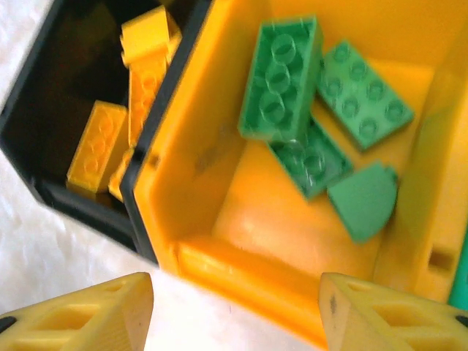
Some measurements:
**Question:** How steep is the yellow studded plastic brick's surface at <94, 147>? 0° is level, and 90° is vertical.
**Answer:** 5 degrees

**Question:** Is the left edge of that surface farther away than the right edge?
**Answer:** Yes

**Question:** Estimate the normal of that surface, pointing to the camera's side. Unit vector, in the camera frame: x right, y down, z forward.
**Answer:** x=-0.26, y=-0.19, z=-0.95

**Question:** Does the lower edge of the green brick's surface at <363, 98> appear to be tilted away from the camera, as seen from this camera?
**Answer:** No

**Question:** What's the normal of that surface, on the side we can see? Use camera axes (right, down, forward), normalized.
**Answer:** x=-0.35, y=-0.18, z=-0.92

